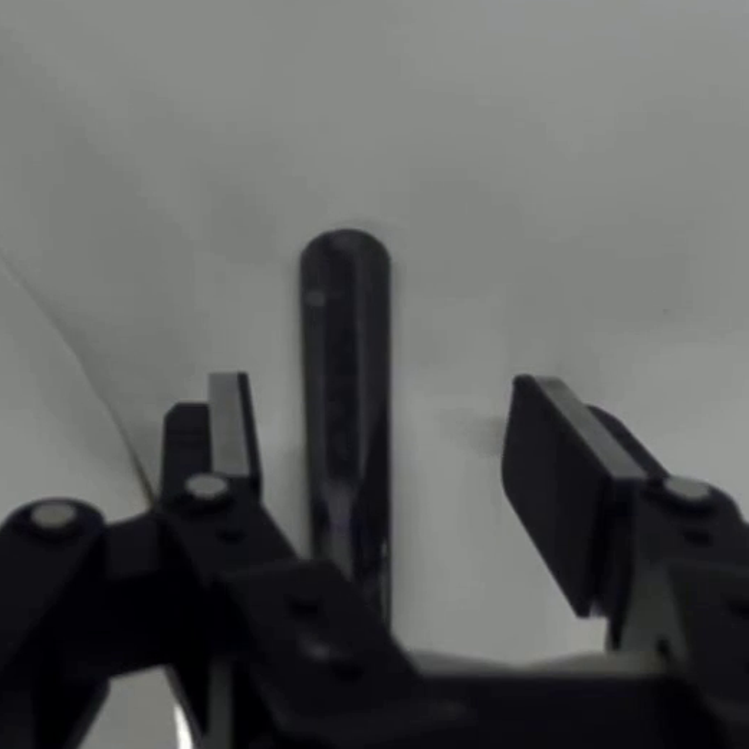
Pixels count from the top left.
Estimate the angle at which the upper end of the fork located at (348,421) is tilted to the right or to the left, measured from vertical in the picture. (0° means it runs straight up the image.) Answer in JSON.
{"direction": "left", "degrees": 3}
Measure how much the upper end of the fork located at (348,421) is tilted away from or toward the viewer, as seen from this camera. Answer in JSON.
{"direction": "toward", "degrees": 5}
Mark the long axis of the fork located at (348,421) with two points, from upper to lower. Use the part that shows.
(338,229) and (358,623)
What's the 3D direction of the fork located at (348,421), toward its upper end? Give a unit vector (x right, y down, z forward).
[-0.04, -1.00, -0.04]
